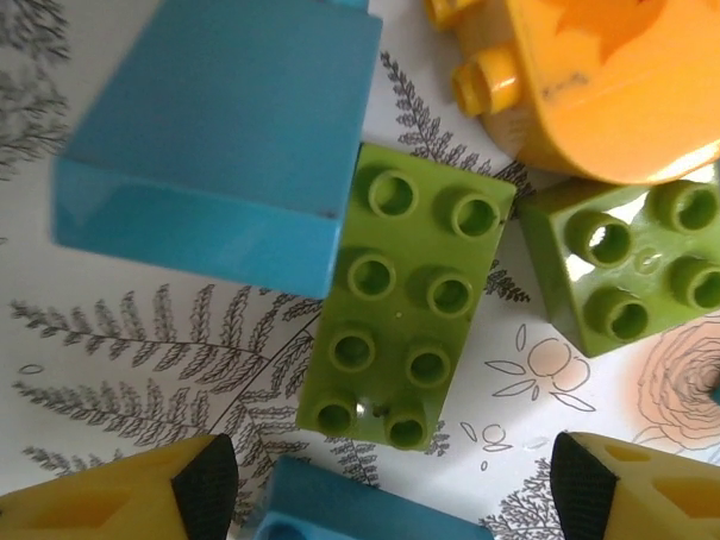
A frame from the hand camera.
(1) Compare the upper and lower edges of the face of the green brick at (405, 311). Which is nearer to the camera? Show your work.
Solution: Normal (right, down, forward): (0.00, 0.26, -0.96)
Result: Upper.
